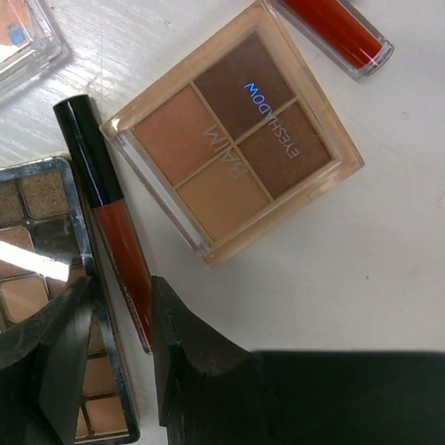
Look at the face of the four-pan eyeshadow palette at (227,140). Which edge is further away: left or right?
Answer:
right
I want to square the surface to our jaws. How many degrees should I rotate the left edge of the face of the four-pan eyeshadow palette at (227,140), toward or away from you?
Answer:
turn it toward me by 1 degree
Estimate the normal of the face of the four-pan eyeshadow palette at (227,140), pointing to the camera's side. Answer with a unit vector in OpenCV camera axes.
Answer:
[0.19, 0.25, -0.95]
